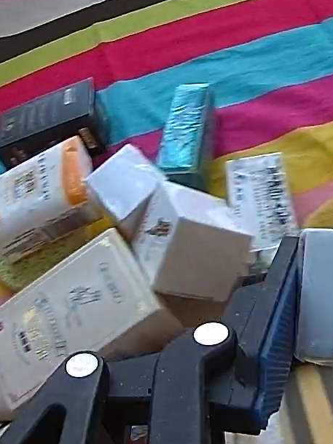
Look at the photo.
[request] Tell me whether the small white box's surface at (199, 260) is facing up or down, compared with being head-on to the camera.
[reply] Down
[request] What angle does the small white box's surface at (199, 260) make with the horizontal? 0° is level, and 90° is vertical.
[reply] 65 degrees
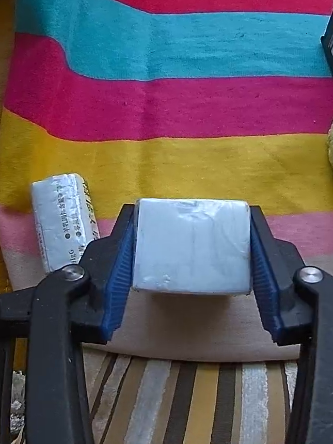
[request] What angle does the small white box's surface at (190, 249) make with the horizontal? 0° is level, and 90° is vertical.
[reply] 1 degree
